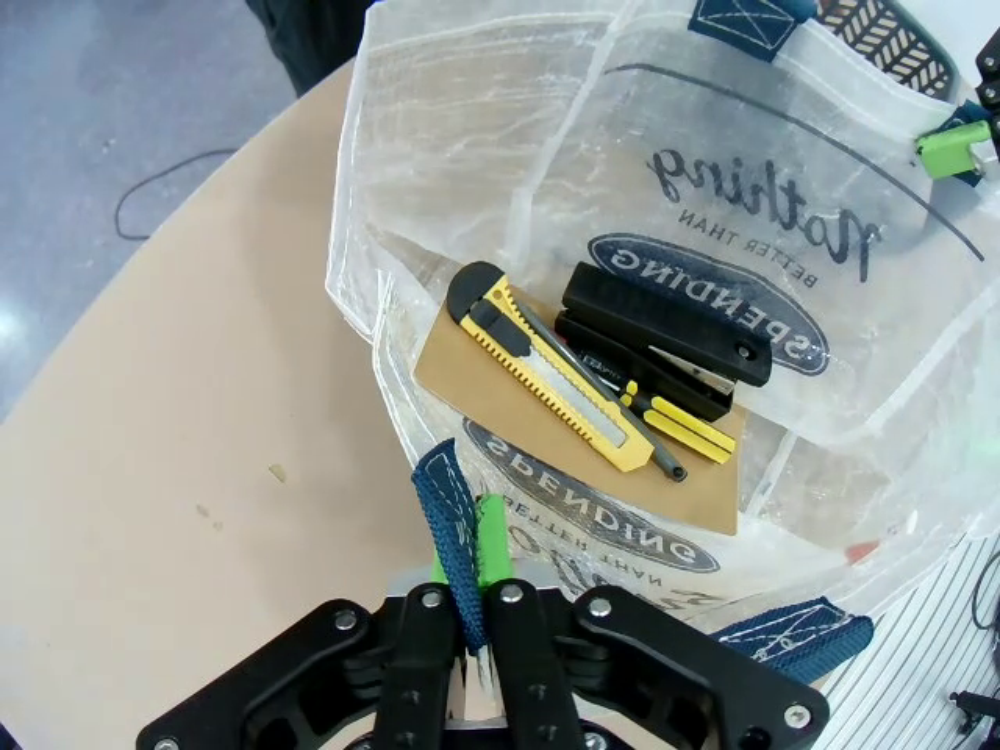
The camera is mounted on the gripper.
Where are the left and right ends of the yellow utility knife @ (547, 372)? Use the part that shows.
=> (451, 280) and (643, 466)
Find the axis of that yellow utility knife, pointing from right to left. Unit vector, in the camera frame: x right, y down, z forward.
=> x=-0.72, y=-0.69, z=-0.03
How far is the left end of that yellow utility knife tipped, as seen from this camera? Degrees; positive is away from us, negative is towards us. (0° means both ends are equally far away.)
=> -5
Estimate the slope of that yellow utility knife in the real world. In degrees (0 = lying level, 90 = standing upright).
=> 3°
